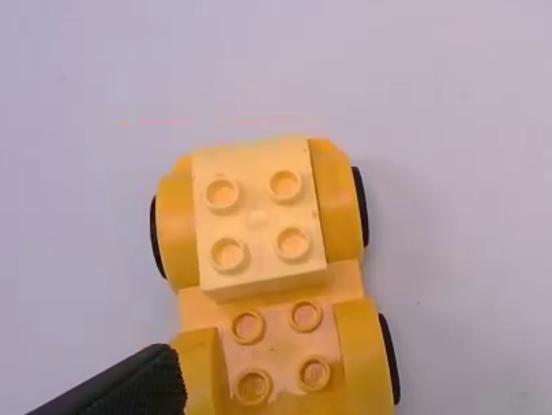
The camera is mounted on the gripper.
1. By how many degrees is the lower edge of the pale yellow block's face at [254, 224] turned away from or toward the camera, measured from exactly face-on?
toward by 15 deg
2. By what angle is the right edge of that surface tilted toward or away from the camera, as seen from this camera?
toward by 8 deg
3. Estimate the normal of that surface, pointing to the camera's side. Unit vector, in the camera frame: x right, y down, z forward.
[-0.09, -0.29, -0.95]
